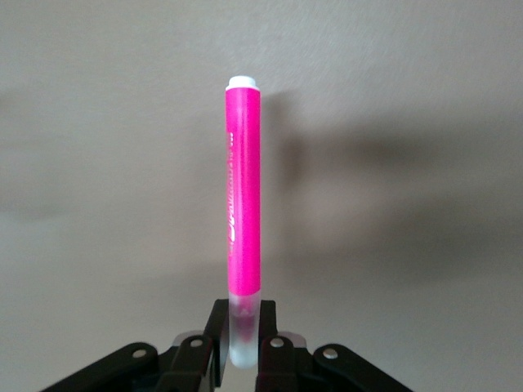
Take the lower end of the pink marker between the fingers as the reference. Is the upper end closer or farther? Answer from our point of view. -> closer
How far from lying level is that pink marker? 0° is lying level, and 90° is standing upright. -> 11 degrees
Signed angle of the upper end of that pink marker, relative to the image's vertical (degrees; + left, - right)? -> 1
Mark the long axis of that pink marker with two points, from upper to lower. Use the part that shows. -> (x=242, y=76) and (x=244, y=367)
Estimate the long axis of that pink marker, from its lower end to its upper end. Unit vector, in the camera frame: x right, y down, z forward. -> [0.00, -0.99, -0.12]
